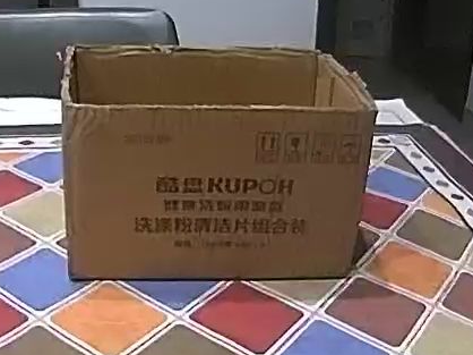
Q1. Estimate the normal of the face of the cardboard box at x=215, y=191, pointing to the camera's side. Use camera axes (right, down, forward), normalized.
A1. x=0.15, y=0.47, z=-0.87

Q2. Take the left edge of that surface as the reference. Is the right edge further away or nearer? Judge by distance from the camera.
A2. further away

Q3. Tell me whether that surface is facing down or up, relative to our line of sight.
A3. down

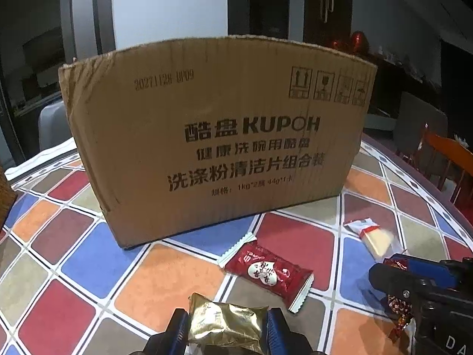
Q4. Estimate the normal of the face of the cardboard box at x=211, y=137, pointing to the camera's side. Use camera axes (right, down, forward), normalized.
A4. x=0.37, y=0.53, z=-0.76

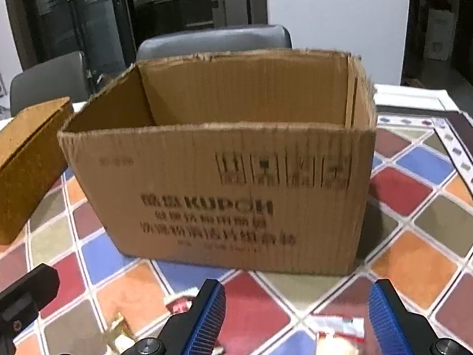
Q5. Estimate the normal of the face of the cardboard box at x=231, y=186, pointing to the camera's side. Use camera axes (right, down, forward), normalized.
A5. x=-0.23, y=0.65, z=-0.72

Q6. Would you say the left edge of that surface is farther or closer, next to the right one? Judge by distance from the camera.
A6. farther

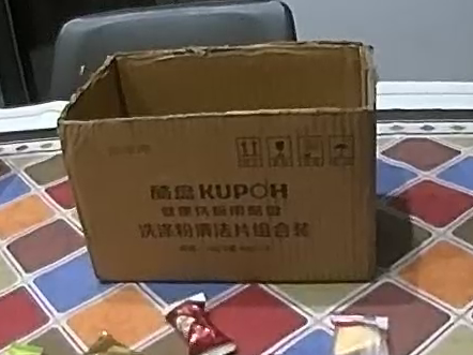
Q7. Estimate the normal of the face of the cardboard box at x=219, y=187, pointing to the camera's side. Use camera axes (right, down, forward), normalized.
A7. x=-0.16, y=0.52, z=-0.84

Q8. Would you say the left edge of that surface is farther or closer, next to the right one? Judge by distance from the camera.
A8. farther

